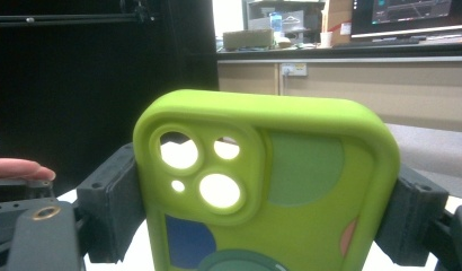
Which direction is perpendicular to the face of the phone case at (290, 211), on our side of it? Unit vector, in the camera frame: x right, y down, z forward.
[-0.13, 0.32, -0.94]

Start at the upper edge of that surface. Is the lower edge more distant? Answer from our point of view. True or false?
True

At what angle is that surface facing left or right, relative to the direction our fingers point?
Left by 9°

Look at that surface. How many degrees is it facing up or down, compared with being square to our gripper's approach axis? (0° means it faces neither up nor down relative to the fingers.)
Down by 2°

